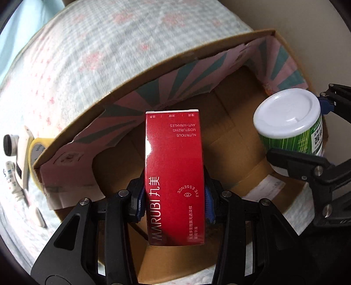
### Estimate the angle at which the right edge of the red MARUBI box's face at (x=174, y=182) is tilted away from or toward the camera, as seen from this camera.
0°.

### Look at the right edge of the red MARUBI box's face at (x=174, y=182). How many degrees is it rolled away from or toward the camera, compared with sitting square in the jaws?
0°.

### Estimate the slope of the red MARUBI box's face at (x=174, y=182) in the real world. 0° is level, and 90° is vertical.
12°.

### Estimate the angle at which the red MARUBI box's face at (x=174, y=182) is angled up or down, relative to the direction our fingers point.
Up by 31°.

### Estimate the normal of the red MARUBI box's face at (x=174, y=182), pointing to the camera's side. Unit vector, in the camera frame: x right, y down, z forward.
[0.01, -0.21, -0.98]

